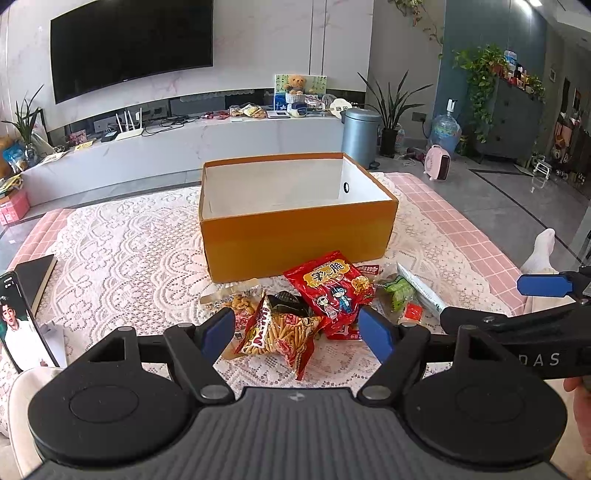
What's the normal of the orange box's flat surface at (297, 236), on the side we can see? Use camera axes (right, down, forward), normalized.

(0.25, 0.60, -0.76)

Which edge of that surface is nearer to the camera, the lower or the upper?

Upper

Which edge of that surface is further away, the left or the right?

Right

